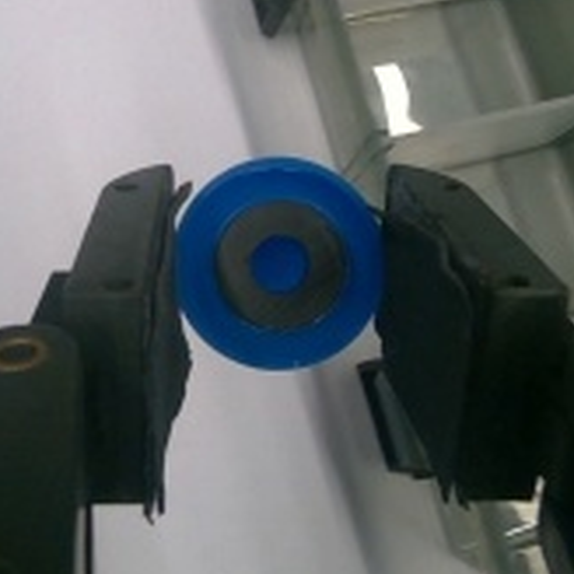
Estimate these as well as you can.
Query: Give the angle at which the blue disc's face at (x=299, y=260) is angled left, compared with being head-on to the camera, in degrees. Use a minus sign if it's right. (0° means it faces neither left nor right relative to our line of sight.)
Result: -5
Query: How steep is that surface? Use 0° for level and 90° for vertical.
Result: 15 degrees
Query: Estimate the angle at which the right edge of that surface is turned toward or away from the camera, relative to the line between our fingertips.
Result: Toward by 2 degrees
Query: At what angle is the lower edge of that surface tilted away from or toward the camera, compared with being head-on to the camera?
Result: Away by 5 degrees
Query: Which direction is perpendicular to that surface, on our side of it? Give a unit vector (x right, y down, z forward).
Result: [0.07, 0.12, -0.99]
